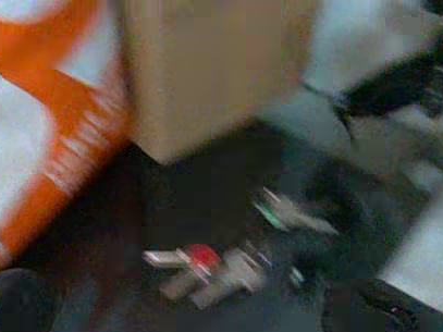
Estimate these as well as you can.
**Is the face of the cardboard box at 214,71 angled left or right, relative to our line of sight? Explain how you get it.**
Normal (right, down, forward): [0.63, 0.58, -0.52]
Result: Right.

